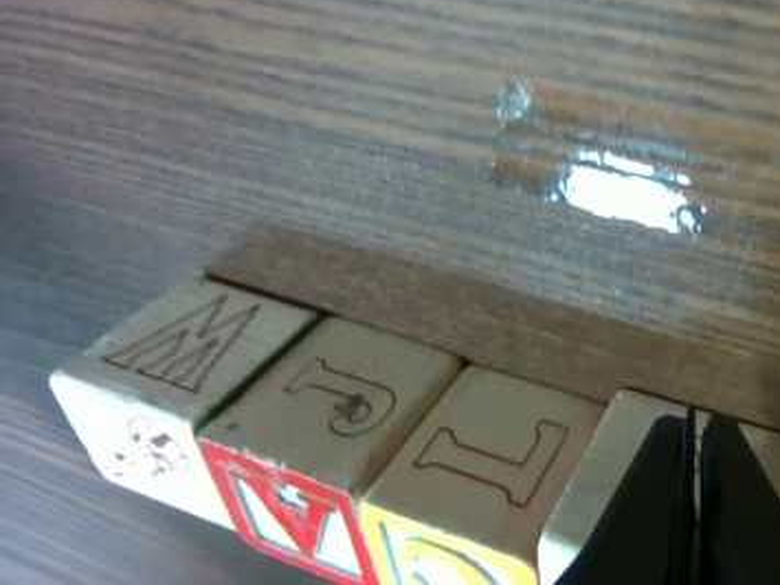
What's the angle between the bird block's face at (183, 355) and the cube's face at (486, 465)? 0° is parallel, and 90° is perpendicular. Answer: 3 degrees
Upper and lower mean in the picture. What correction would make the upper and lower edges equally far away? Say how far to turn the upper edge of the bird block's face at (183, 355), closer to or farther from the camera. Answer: turn it closer to the camera by 49 degrees
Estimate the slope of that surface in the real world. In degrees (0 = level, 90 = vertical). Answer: 90 degrees
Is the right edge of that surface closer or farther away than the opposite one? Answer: closer
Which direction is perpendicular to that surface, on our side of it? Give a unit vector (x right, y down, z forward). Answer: (-0.14, -0.76, -0.63)
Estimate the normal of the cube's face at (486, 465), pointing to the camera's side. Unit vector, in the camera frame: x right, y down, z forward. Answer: (-0.16, -0.73, -0.66)
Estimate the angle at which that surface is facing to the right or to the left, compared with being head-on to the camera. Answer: left by 7 degrees
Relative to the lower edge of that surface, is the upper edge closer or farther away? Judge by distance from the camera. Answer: farther away
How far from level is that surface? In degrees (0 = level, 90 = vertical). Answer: 87 degrees
